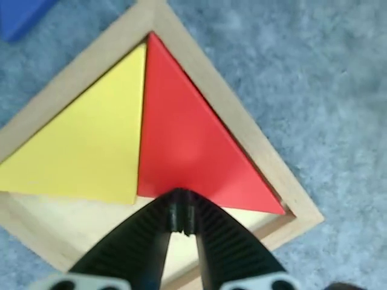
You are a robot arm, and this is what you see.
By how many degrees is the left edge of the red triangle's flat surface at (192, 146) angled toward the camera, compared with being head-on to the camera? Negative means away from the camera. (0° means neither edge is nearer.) -3
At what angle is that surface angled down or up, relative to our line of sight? 24° down.
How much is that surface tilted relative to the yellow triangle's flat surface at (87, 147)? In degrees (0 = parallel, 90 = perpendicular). 3°.
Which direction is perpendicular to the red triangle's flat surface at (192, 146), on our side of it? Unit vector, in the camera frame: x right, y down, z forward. [-0.04, 0.40, -0.91]
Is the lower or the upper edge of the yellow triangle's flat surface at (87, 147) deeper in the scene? The lower edge.
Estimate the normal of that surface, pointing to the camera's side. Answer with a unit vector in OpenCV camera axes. [-0.01, 0.37, -0.93]
